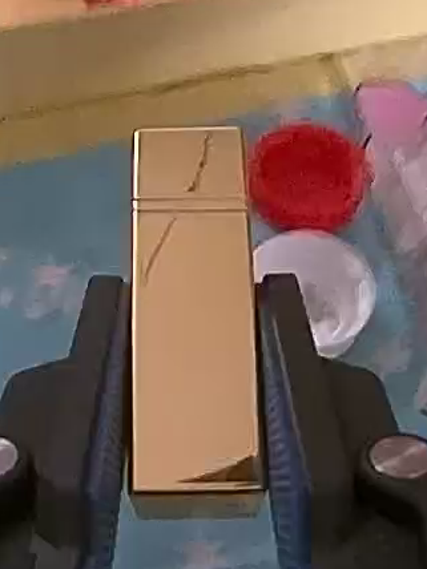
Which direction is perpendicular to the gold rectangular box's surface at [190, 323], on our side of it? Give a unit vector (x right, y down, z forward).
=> x=0.00, y=-0.46, z=-0.89
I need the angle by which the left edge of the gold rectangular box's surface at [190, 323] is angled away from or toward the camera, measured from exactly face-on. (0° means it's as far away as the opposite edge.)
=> 1 degree away from the camera
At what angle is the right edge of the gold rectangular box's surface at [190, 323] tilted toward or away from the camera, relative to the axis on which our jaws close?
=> 2 degrees toward the camera
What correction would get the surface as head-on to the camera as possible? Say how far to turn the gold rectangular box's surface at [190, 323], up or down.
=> Turn it 25 degrees down
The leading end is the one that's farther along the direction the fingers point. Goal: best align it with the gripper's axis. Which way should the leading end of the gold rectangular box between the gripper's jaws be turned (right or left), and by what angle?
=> Turn it 1 degree right
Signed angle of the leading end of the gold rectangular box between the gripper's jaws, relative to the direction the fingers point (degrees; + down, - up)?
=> -33
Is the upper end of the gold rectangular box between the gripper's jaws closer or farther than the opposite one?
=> Farther
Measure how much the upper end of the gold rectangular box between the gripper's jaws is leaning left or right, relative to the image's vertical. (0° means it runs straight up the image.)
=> 1 degree left
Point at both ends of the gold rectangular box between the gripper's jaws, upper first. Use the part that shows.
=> [187, 127] and [196, 515]
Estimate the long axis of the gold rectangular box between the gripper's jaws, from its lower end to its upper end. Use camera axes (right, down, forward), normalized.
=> x=-0.03, y=-0.88, z=0.47
